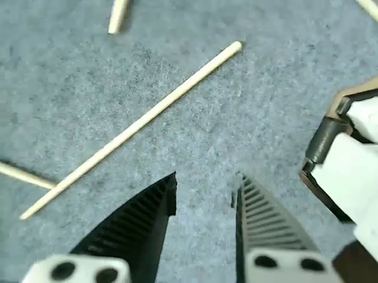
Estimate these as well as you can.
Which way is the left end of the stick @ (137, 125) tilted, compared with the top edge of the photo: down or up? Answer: down
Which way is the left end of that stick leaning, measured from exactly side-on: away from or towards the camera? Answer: away from the camera
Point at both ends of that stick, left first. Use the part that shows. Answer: (20, 219) and (240, 42)
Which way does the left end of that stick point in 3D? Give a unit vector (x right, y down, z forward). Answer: x=-0.78, y=0.60, z=0.15
